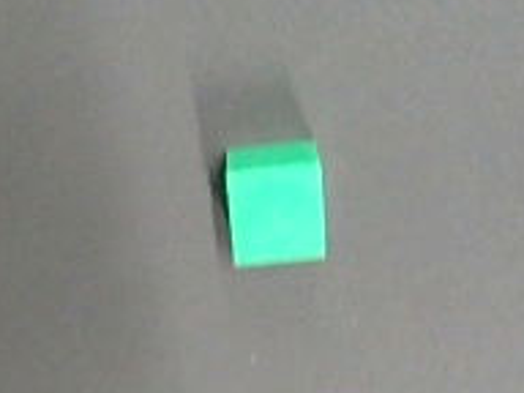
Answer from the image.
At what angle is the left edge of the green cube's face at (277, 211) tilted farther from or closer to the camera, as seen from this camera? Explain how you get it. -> Normal (right, down, forward): [0.01, 0.25, -0.97]
Result: Closer by 1°.
